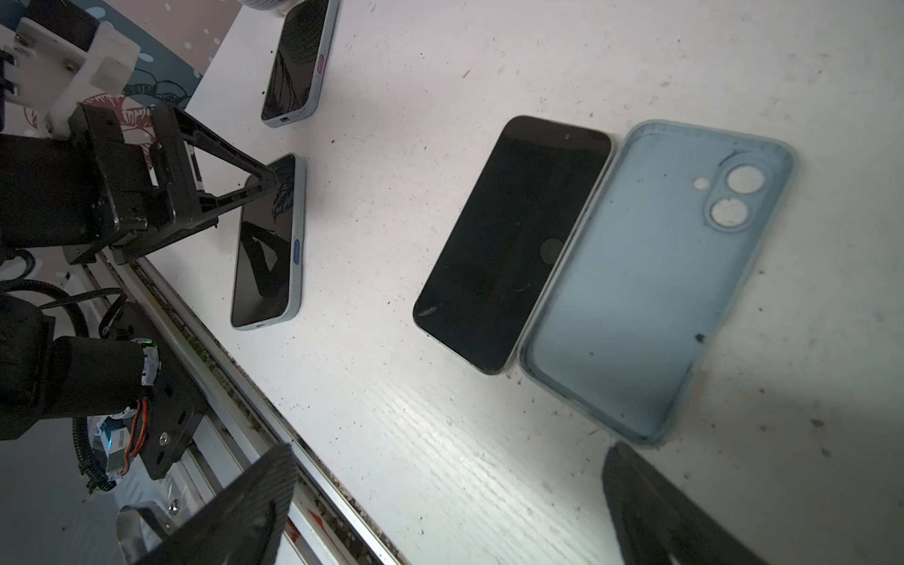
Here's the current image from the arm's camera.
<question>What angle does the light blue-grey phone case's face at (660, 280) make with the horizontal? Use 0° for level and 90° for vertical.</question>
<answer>1°</answer>
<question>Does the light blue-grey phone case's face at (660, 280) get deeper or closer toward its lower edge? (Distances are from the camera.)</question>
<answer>Closer</answer>
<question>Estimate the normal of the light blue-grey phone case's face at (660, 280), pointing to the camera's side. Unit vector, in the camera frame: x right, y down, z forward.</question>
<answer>(-0.39, -0.24, -0.89)</answer>
